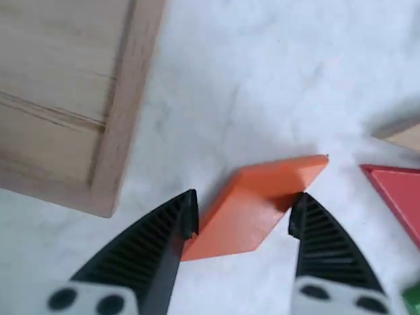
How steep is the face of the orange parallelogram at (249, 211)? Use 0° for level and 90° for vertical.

1 degree

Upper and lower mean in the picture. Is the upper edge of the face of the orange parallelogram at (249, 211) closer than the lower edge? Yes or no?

Yes

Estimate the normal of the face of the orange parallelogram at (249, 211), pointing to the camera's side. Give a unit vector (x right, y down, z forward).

[0.04, 0.29, -0.96]

